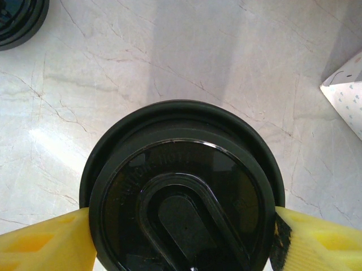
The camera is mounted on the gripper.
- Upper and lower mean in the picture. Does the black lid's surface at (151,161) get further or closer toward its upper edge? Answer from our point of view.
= Closer.
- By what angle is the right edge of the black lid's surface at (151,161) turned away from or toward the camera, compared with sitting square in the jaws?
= Away by 1°.
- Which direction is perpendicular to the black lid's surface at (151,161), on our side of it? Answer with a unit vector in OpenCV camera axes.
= [0.01, 0.13, -0.99]
